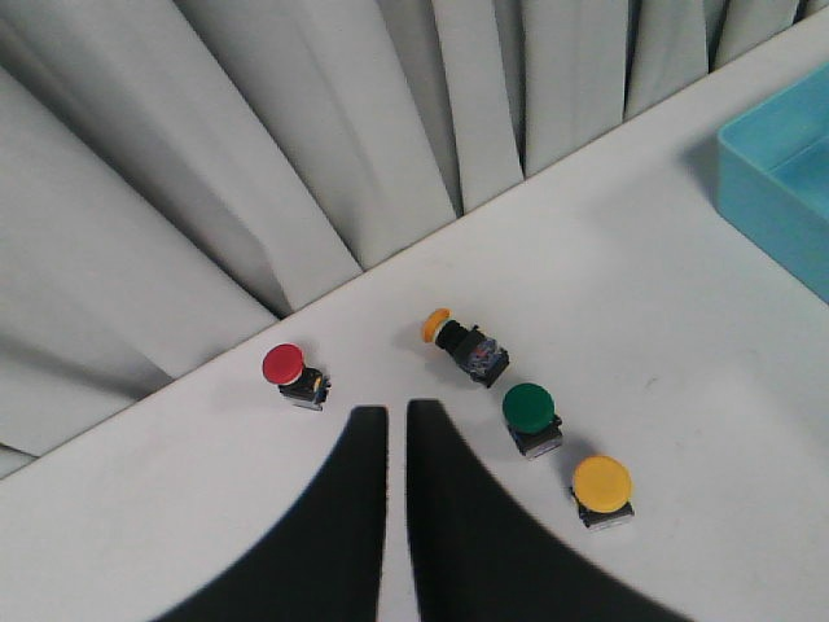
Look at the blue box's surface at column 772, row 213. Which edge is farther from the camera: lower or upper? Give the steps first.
Normal (right, down, forward): x=-0.83, y=0.55, z=0.02
Result: the lower edge

